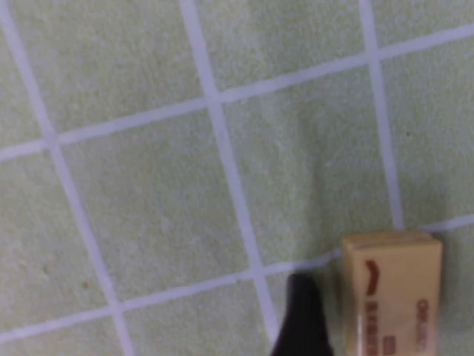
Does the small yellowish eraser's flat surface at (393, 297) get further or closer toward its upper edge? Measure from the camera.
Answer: Closer
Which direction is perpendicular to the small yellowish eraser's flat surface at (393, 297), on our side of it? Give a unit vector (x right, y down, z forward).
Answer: (0.03, 0.20, -0.98)
